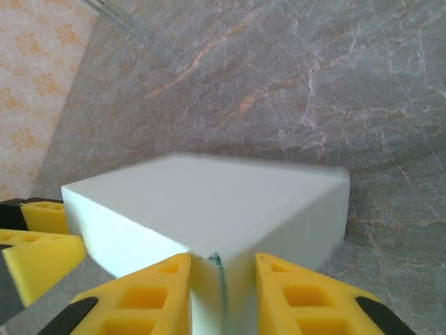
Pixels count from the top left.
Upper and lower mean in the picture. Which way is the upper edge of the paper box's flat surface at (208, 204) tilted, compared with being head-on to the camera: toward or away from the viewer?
away
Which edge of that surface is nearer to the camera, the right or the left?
right
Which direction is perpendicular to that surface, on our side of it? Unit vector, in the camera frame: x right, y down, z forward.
[-0.10, -0.96, -0.27]
